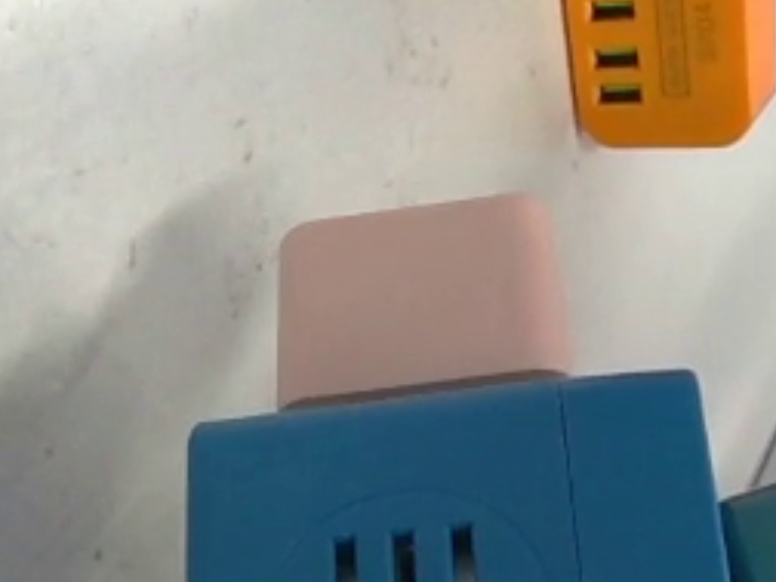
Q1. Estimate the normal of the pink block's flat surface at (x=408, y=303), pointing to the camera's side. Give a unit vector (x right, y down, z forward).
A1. (-0.12, -0.68, -0.73)

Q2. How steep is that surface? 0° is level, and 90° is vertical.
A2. 77 degrees

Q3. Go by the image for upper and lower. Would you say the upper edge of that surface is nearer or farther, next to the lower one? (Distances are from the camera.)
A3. farther

